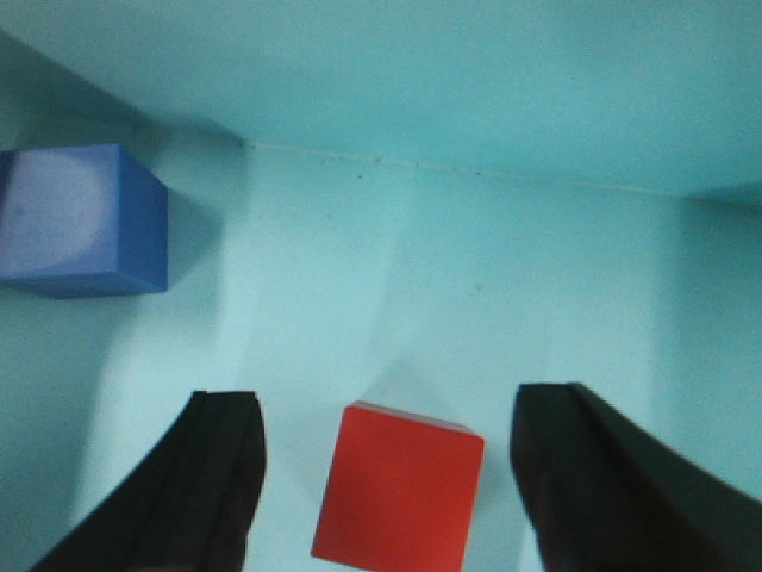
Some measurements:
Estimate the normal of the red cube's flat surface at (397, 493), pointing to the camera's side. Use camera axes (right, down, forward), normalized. [0.00, -0.19, -0.98]
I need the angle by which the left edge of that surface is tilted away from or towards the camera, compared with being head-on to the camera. 1° towards.
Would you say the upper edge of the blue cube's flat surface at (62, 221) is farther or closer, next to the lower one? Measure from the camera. Farther.
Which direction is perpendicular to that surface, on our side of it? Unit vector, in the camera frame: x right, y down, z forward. [0.00, -0.21, -0.98]
